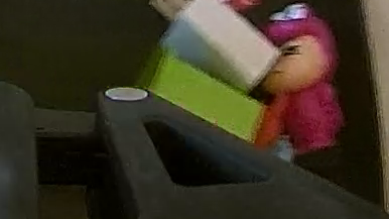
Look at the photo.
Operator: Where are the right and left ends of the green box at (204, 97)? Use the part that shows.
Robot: (260, 126) and (147, 67)
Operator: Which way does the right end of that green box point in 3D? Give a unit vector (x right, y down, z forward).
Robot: [0.85, 0.44, 0.27]
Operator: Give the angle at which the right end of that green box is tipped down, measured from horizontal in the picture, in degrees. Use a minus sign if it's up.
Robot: 27
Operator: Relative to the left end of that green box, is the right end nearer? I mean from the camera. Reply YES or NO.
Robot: NO
